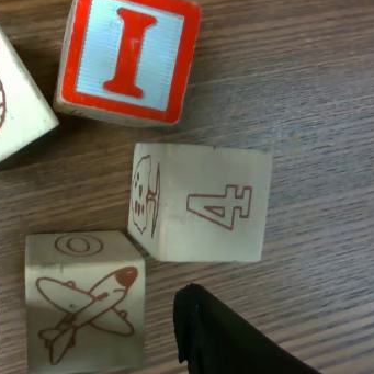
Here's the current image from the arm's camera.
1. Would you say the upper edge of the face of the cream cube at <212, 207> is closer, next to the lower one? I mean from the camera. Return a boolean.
True
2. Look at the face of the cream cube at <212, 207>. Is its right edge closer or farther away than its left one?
Farther away
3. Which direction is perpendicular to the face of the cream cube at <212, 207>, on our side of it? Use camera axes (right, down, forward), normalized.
[0.40, 0.11, -0.91]
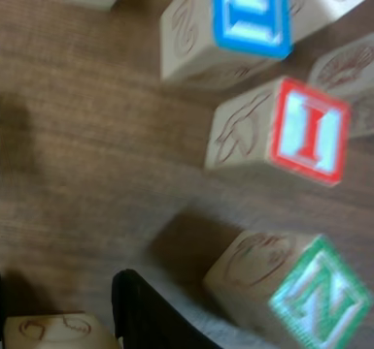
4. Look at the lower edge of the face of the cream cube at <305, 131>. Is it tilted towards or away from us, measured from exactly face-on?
Towards
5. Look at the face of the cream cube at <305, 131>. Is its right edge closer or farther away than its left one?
Farther away
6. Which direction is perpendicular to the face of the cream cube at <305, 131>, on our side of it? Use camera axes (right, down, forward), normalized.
[0.54, -0.10, -0.83]
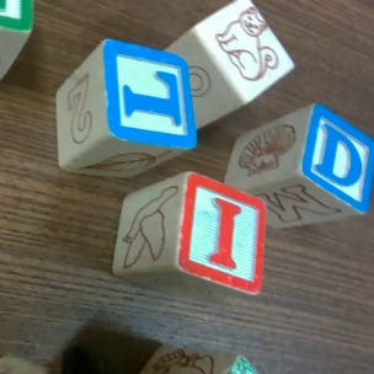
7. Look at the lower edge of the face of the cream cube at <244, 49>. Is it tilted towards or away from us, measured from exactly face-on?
Towards
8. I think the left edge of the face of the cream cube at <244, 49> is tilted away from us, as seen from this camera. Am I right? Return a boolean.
False
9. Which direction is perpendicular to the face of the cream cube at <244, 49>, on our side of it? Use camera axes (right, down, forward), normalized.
[0.66, -0.28, -0.70]
